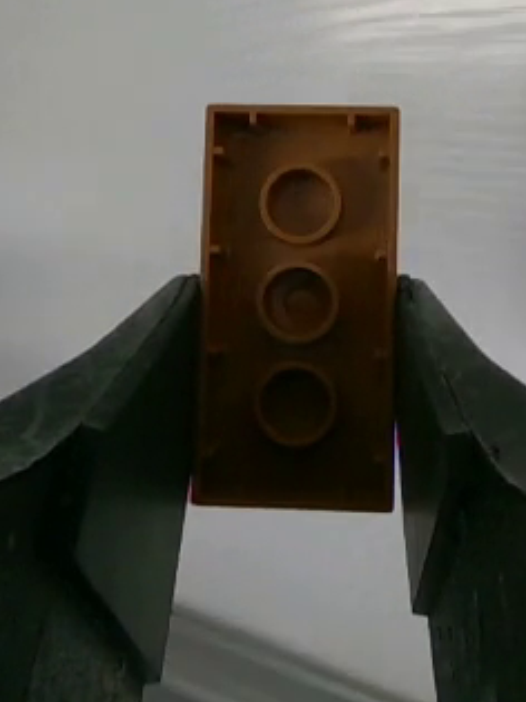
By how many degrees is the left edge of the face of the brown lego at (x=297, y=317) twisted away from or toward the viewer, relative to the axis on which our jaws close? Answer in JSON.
{"direction": "toward", "degrees": 2}
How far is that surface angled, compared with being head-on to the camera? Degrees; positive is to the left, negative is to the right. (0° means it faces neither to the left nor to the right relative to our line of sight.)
1
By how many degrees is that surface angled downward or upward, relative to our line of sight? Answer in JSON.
{"direction": "up", "degrees": 7}
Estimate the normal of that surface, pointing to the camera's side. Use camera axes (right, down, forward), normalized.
(-0.05, -0.09, -0.99)
